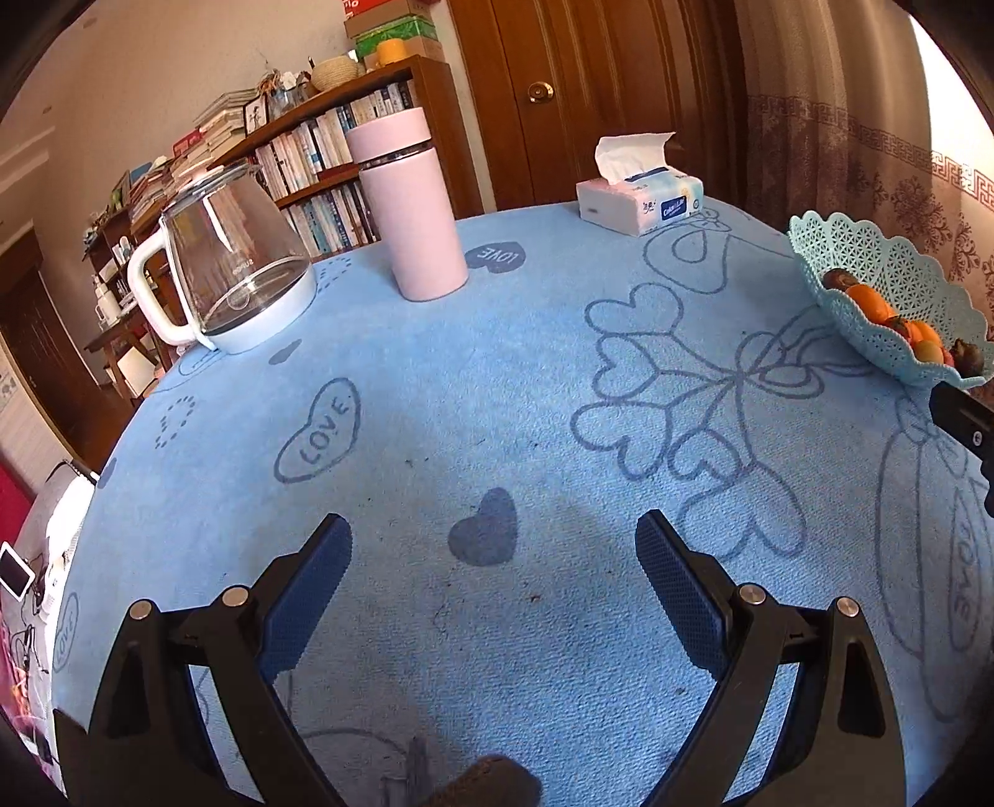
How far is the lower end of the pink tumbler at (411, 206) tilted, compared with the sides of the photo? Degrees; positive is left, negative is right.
-18

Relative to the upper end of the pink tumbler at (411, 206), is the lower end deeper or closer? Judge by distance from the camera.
Deeper.

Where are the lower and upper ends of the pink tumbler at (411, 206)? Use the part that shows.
(441, 296) and (382, 117)

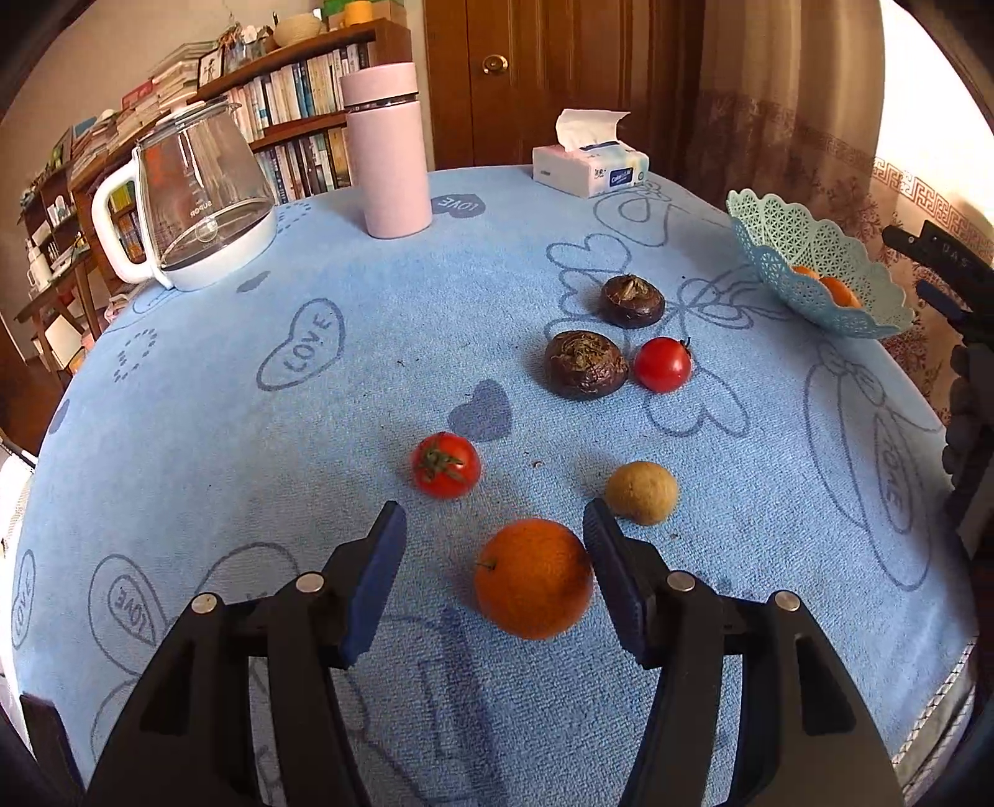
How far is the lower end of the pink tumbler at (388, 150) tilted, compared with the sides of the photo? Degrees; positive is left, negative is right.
-10

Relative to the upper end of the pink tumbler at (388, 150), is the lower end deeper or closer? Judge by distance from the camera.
Deeper.

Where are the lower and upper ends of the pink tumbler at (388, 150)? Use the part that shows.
(404, 235) and (375, 66)

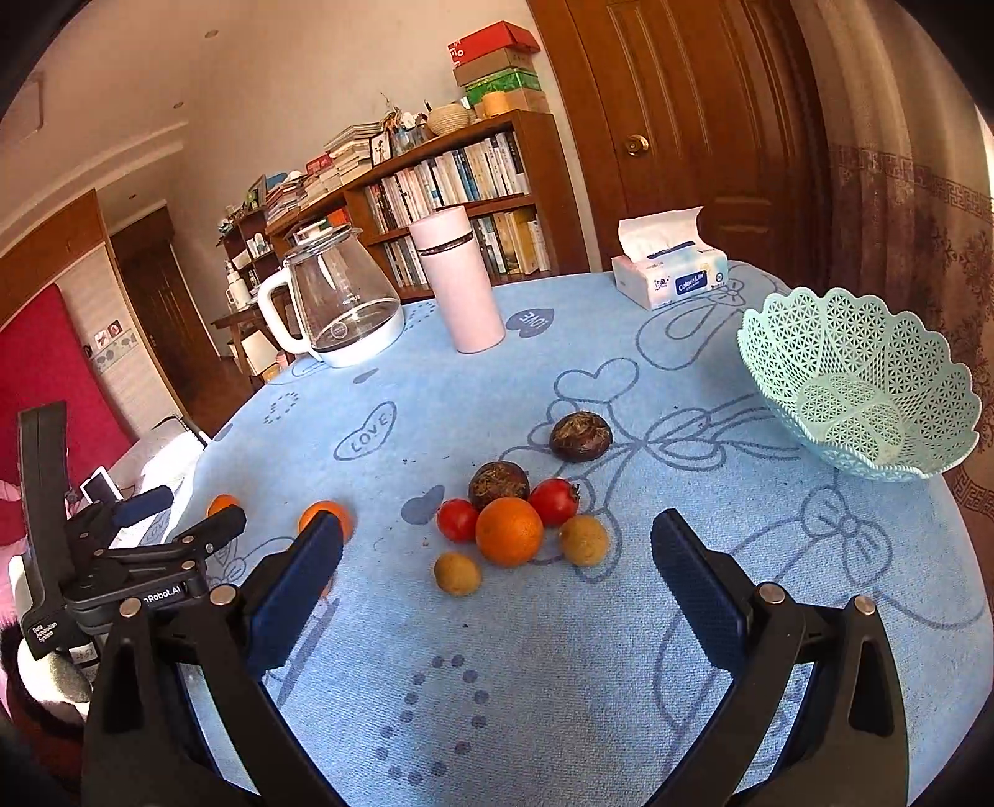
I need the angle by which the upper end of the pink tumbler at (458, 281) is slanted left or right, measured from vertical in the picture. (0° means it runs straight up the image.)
Left by 19 degrees.

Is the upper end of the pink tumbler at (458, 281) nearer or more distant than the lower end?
Nearer.

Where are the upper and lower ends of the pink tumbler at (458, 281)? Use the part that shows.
(434, 212) and (482, 350)

